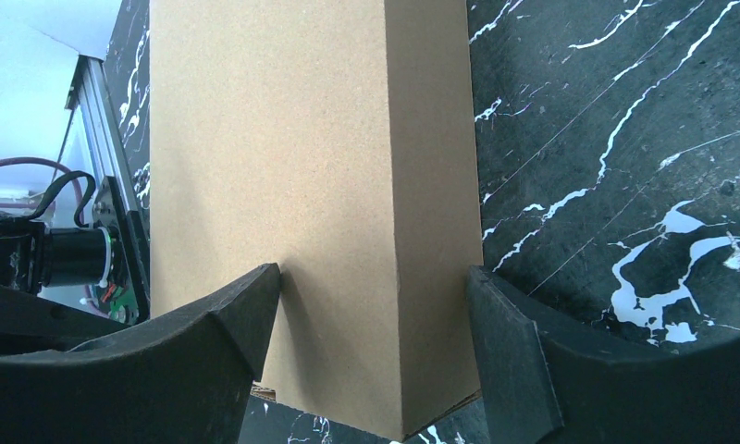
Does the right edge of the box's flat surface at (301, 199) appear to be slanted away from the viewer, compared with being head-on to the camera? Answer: Nope.
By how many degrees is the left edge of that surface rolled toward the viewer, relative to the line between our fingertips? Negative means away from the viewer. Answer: -37
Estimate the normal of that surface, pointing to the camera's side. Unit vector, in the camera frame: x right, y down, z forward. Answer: (-0.64, -0.04, -0.77)
